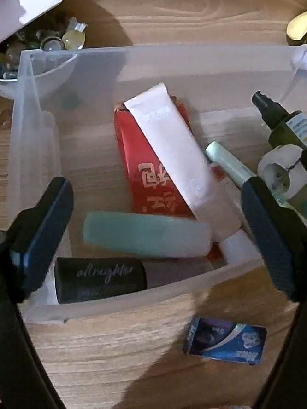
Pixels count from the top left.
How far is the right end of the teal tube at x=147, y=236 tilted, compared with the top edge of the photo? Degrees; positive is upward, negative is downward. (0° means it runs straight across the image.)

-7

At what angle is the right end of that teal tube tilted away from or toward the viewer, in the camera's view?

2° away from the viewer

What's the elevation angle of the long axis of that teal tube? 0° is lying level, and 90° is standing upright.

2°

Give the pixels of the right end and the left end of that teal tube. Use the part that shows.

x=212, y=241 and x=83, y=226

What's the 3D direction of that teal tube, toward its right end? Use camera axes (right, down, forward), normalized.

[0.99, 0.12, 0.04]

